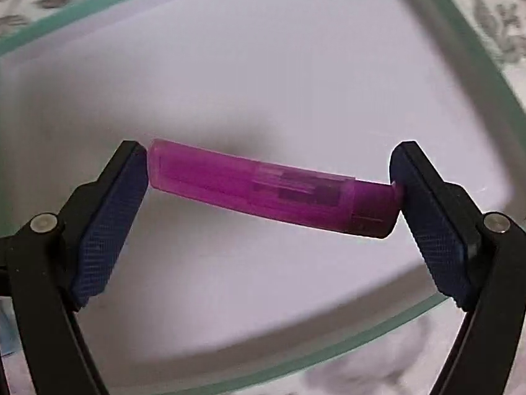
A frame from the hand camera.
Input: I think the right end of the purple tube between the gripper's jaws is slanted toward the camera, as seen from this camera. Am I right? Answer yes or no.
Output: yes
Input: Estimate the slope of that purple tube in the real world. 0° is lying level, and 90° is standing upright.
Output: 8 deg
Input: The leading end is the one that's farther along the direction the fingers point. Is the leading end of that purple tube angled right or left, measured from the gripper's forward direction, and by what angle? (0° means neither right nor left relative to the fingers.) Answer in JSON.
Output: {"direction": "left", "degrees": 72}
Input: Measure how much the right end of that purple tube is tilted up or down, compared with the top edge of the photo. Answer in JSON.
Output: {"direction": "down", "degrees": 13}
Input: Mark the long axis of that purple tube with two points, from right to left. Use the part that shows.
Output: (398, 215) and (145, 158)
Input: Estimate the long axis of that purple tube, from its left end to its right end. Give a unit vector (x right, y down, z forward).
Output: [0.95, 0.23, -0.22]
